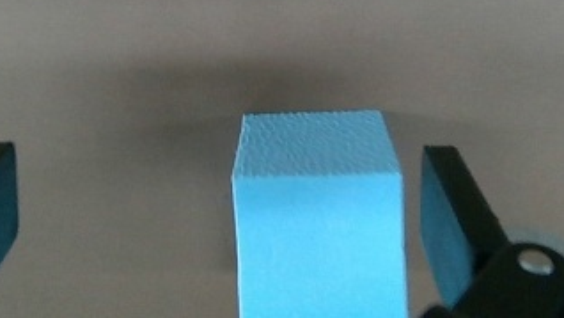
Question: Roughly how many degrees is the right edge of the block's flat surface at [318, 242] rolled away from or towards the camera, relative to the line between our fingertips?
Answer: 2° towards

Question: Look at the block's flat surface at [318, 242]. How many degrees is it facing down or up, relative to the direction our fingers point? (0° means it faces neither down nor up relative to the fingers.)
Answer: 2° up

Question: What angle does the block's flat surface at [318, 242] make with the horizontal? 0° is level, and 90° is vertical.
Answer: 1°

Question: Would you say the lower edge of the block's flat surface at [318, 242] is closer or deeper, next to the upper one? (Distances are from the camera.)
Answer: deeper

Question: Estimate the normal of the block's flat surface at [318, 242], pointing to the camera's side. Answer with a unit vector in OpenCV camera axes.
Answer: [-0.02, 0.41, -0.91]

